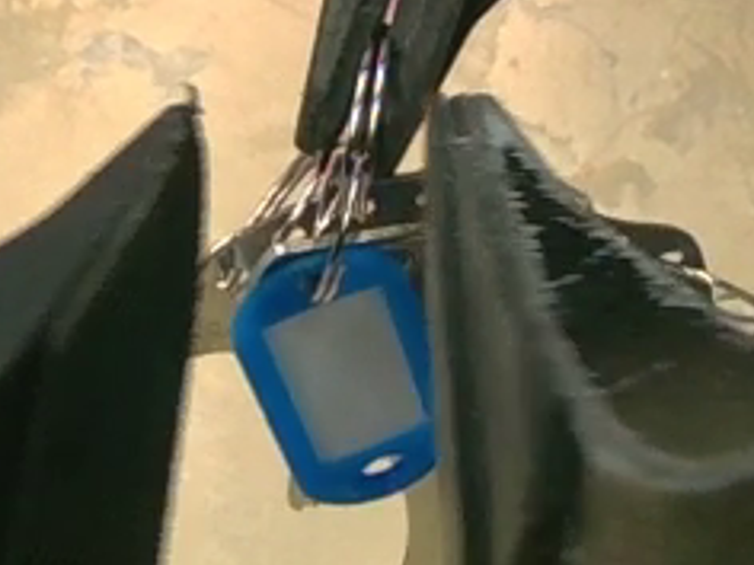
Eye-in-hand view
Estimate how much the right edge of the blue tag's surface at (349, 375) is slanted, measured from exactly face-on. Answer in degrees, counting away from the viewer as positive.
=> 2
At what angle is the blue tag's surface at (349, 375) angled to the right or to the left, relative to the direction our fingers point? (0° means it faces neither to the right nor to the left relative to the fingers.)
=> 4° right
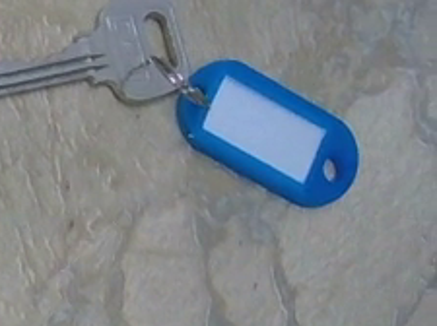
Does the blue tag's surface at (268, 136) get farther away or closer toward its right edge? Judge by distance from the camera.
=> Farther away
